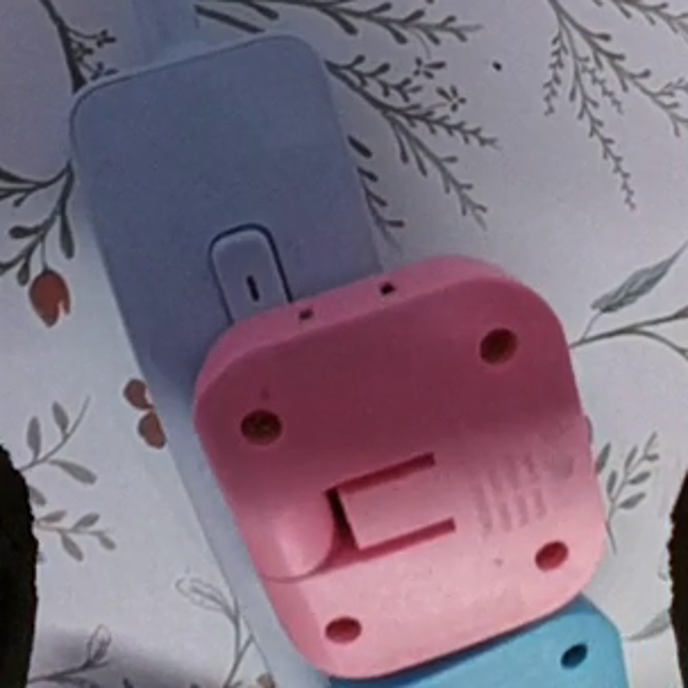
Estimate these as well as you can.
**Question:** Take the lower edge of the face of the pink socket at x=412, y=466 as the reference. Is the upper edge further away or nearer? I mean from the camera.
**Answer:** nearer

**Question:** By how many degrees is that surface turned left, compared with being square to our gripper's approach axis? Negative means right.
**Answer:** -9

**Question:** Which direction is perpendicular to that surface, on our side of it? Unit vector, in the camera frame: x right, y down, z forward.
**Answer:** (0.13, 0.31, -0.94)

